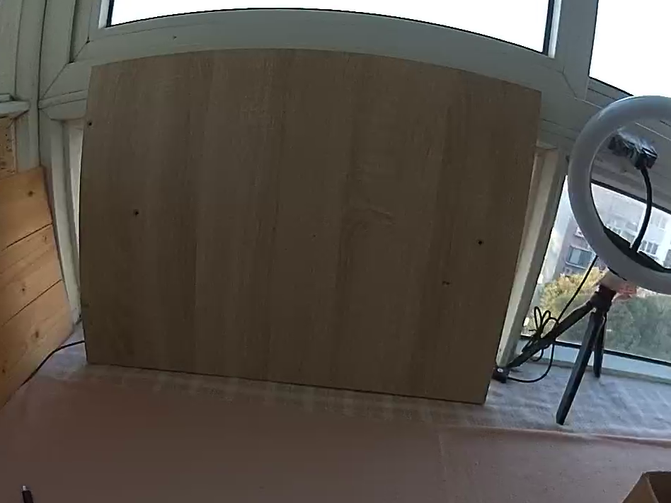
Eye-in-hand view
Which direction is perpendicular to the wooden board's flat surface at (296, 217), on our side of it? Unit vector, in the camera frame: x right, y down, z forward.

[-0.04, 0.12, -0.99]

